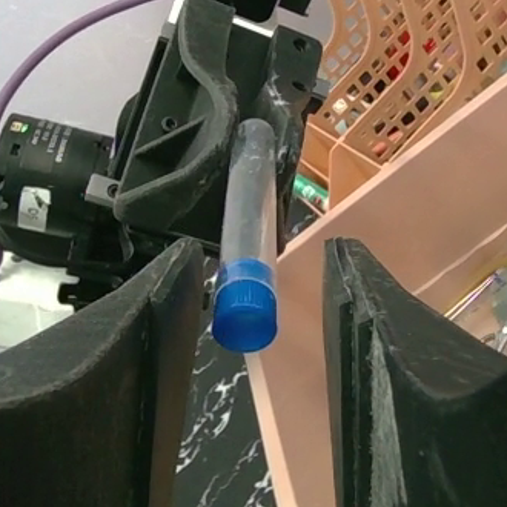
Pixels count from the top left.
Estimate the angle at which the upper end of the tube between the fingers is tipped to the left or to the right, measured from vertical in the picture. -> 3° right
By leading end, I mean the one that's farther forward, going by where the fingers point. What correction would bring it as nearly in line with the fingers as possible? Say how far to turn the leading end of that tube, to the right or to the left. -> turn it 1° right
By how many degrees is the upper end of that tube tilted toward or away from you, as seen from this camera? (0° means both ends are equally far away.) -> 56° away
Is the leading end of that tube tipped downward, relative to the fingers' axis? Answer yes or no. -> yes
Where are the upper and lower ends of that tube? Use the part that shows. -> (255, 118) and (244, 354)
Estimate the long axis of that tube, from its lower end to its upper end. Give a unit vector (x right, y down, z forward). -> [0.02, -0.62, 0.79]
